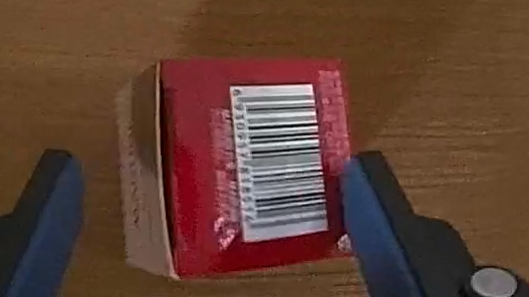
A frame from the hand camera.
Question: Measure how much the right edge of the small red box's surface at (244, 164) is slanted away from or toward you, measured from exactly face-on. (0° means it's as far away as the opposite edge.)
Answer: away by 16°

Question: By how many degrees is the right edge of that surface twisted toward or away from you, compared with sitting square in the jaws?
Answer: away by 12°

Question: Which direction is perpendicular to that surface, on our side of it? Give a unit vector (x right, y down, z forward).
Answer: x=0.30, y=-0.02, z=-0.95

